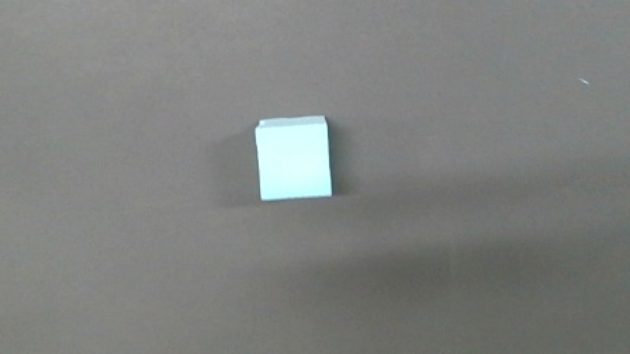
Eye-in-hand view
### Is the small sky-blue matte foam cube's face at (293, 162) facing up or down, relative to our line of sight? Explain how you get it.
Normal (right, down, forward): (0.00, 0.22, -0.98)
Result: Down.

